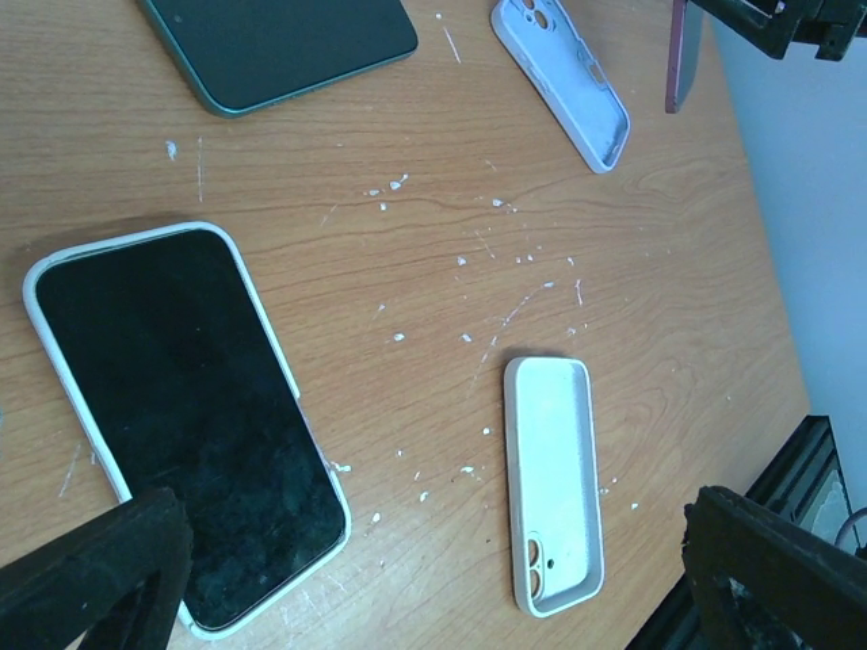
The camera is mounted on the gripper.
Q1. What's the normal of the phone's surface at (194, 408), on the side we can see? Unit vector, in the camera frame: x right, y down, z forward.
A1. [0.62, -0.15, -0.77]

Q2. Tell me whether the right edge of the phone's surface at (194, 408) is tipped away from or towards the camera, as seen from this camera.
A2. away

